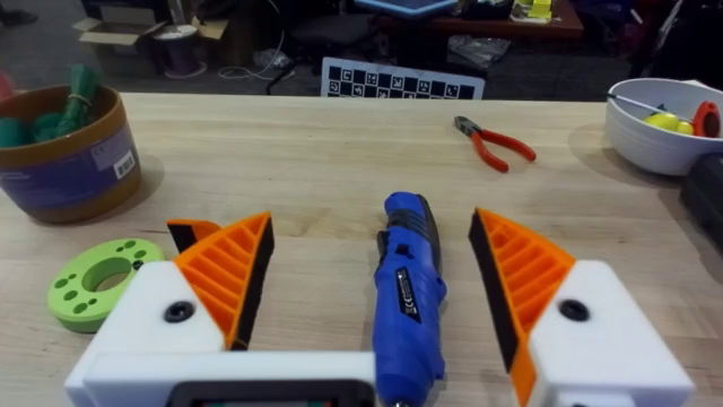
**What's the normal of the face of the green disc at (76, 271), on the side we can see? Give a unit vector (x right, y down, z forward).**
x=-0.02, y=-0.77, z=-0.64

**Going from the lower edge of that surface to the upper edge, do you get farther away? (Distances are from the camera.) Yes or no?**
yes

